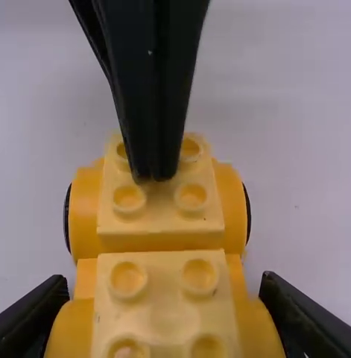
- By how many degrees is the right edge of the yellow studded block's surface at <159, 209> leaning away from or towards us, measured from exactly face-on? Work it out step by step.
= Normal (right, down, forward): x=0.13, y=-0.42, z=-0.90
Result: 5° away
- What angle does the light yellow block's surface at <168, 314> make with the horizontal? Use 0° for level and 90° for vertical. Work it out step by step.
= Normal (right, down, forward): x=0.07, y=-0.63, z=-0.78
Up: x=0.06, y=-0.59, z=-0.80
Result: 3°
